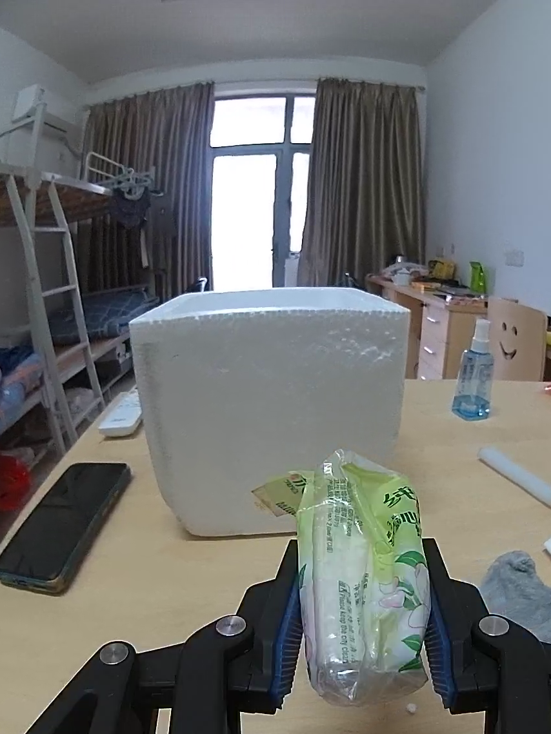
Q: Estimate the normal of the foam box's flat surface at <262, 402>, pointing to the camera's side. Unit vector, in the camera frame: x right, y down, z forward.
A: [0.04, 0.28, -0.96]
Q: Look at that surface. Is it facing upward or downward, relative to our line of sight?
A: Downward.
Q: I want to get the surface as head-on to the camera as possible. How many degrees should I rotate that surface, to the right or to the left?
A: Turn it 1° to the left.
